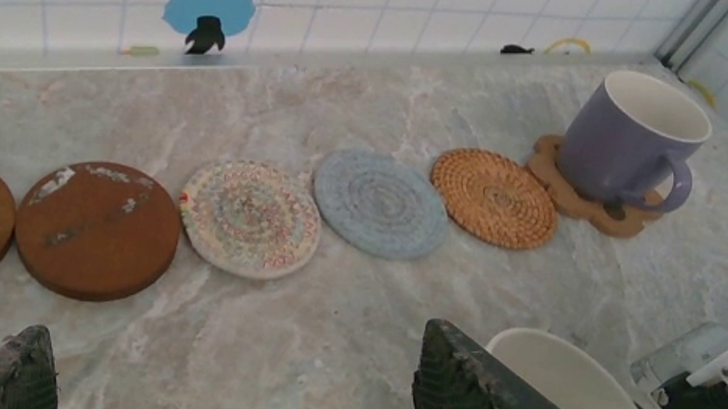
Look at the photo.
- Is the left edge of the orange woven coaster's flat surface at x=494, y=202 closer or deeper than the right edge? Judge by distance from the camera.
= Closer.
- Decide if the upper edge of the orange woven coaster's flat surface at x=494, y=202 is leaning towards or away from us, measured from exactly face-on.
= Away from us.
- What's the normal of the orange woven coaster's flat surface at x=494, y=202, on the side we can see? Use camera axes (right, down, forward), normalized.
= x=0.33, y=-0.63, z=-0.70
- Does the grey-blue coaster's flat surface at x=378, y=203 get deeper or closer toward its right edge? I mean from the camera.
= Deeper.
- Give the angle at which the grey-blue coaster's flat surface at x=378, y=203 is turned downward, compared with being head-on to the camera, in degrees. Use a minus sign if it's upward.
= -42
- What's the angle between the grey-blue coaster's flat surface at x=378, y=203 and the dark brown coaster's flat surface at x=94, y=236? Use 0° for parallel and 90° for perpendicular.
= 1°.
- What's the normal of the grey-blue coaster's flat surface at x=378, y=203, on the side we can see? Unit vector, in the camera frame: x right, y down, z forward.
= x=0.33, y=-0.63, z=-0.70
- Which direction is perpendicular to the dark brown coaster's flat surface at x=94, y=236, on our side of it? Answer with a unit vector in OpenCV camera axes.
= x=0.33, y=-0.63, z=-0.70
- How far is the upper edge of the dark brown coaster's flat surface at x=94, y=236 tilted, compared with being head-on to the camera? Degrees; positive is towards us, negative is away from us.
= -36
